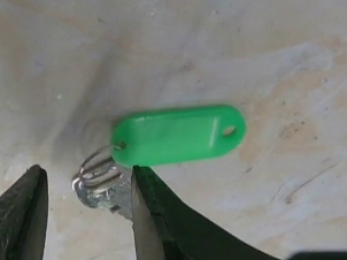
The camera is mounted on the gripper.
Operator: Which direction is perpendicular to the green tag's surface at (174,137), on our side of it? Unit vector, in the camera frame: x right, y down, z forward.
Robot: [0.26, 0.55, -0.79]
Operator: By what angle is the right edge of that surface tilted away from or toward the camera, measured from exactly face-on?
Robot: Away from the camera by 18°
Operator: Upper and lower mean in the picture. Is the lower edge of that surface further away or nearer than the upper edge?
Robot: Further away
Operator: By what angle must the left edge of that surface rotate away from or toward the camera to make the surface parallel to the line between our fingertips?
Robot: Turn it away from the camera by 7°
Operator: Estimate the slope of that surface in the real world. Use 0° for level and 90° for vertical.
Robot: 6°
